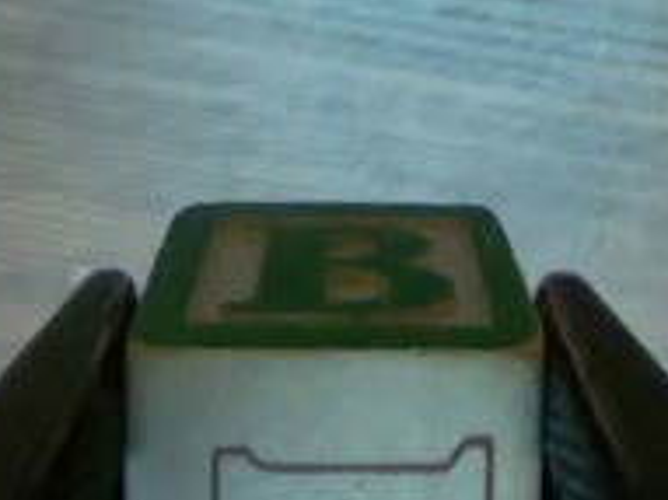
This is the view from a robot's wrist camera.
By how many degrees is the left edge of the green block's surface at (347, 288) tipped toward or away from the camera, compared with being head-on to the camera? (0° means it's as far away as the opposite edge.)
2 deg toward the camera
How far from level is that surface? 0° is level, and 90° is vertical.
66 deg
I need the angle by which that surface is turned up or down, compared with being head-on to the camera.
62 deg up
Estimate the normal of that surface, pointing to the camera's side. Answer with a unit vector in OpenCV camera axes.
x=0.01, y=-0.90, z=-0.44
